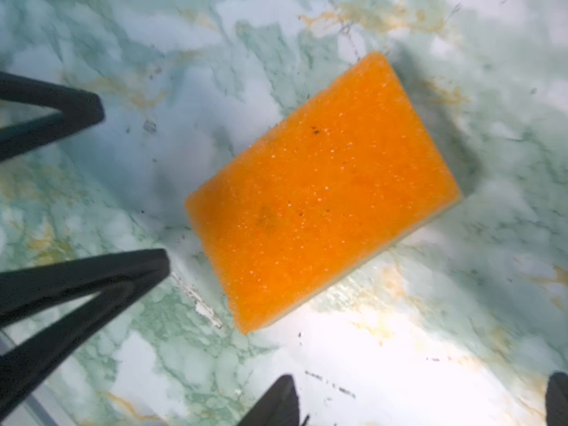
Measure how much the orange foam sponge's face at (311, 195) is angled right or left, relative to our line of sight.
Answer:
29 deg left
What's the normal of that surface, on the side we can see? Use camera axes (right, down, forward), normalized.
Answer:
(-0.55, 0.03, -0.84)
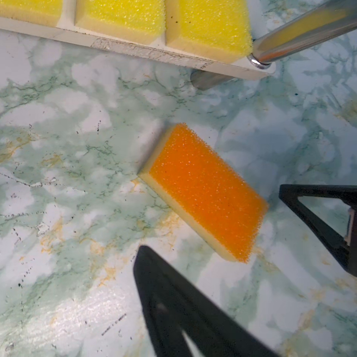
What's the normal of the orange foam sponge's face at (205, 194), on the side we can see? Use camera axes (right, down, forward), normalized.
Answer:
(0.68, -0.11, -0.73)
